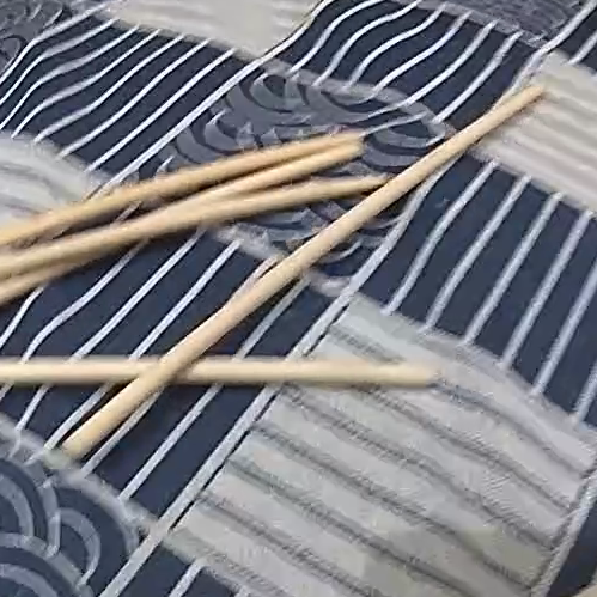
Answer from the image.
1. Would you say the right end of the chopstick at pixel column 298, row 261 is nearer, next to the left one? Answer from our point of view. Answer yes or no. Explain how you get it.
Ends: right column 540, row 87; left column 68, row 455
Axis, left to right (right, down, forward): x=0.67, y=-0.56, z=0.49
Result: No
